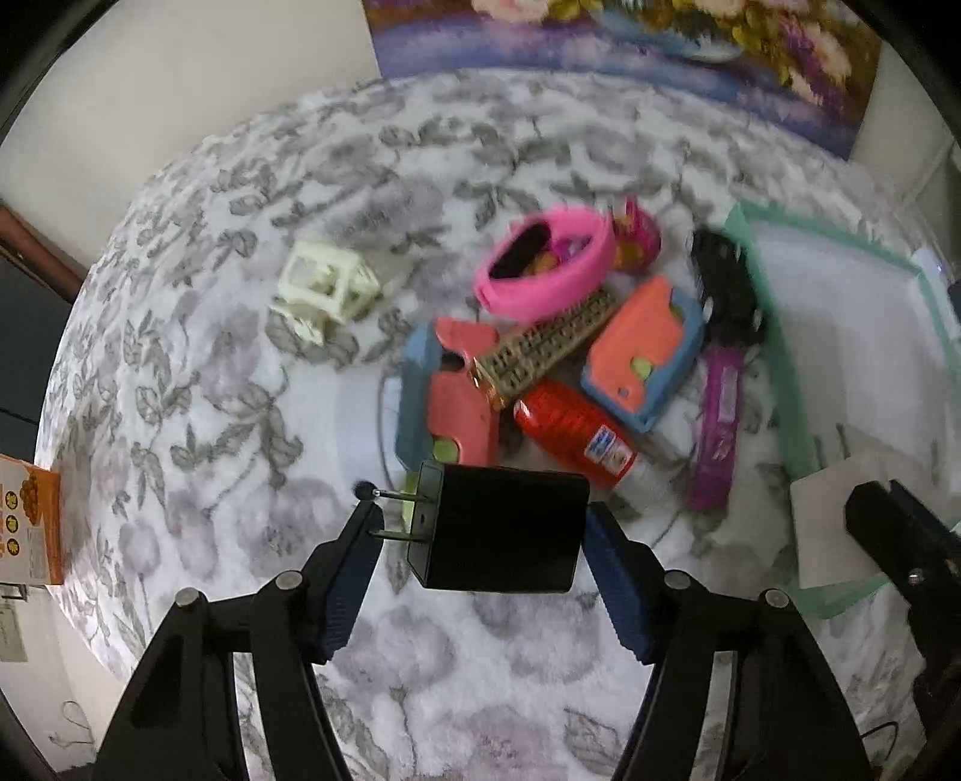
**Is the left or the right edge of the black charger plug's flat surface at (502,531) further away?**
right

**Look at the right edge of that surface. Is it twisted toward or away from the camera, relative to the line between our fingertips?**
away

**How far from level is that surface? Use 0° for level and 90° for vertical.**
21 degrees

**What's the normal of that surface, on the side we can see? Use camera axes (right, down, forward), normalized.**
[0.21, -0.14, -0.97]

